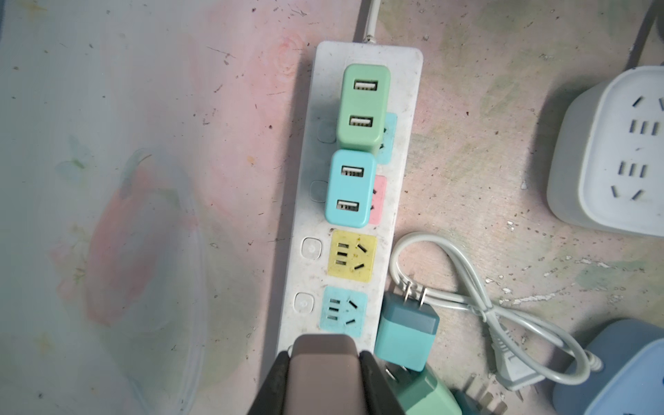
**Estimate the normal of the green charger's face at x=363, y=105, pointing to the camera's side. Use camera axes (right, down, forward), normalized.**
[-0.08, -0.03, -1.00]

